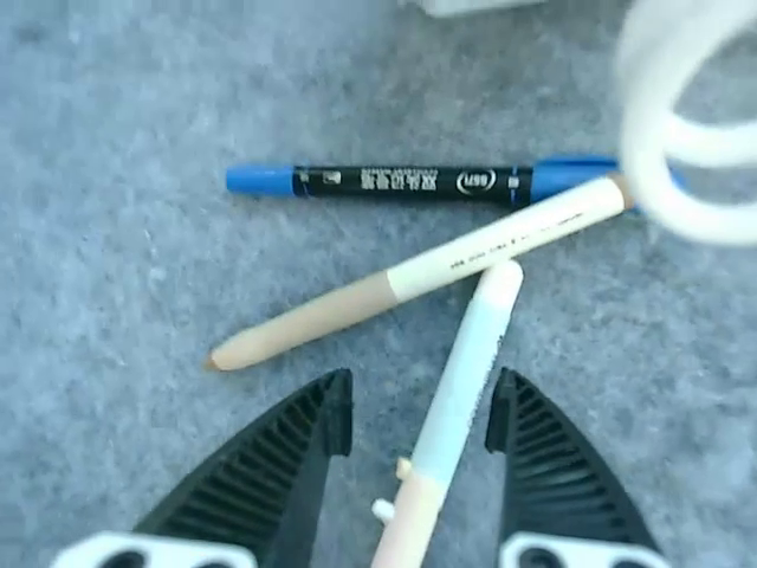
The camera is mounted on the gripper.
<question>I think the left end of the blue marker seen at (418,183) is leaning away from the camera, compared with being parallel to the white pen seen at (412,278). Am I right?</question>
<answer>yes</answer>
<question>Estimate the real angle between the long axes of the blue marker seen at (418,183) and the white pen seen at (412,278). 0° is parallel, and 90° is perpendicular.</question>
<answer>26 degrees</answer>
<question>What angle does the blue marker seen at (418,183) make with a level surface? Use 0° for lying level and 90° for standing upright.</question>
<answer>2 degrees</answer>
